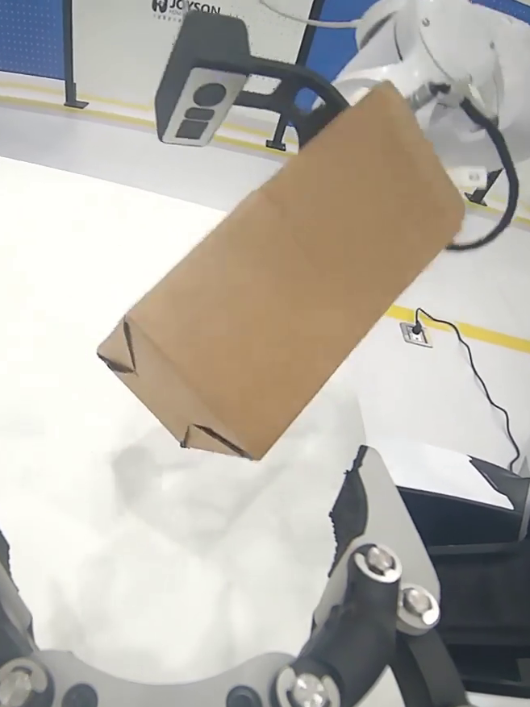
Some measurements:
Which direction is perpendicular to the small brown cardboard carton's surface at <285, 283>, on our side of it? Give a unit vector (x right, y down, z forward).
x=0.50, y=-0.08, z=-0.86
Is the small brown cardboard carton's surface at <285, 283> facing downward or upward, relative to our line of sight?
up
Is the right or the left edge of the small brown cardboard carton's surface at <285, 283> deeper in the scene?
right
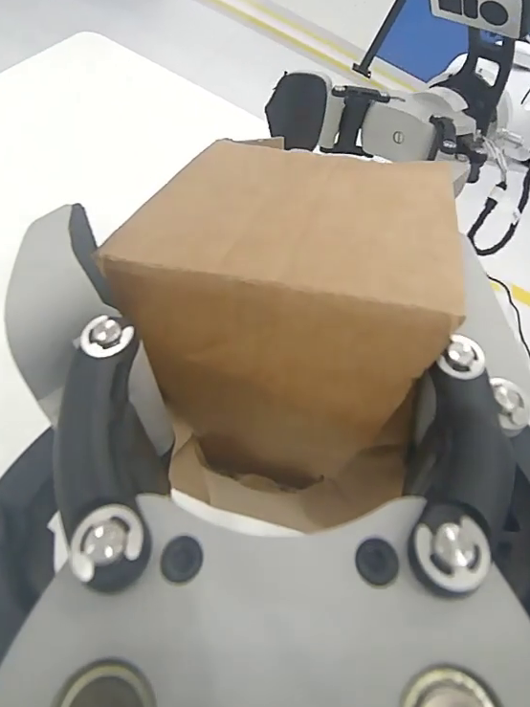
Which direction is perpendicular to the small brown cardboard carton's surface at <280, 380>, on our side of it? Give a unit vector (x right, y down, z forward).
x=-0.22, y=0.73, z=-0.64
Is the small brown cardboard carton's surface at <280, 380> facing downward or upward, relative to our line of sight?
down
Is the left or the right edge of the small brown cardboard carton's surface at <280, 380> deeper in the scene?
left
